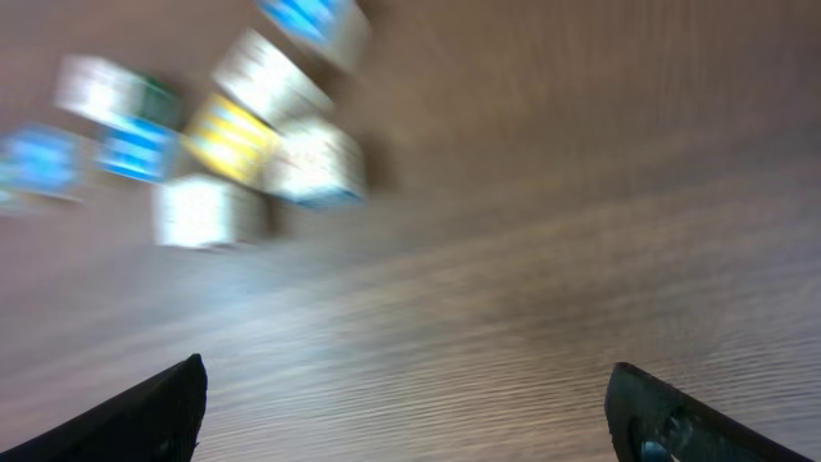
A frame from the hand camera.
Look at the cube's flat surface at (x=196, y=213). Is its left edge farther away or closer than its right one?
farther away
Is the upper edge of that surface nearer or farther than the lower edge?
farther
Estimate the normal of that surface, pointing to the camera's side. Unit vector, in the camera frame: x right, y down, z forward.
x=-0.24, y=-0.12, z=-0.96
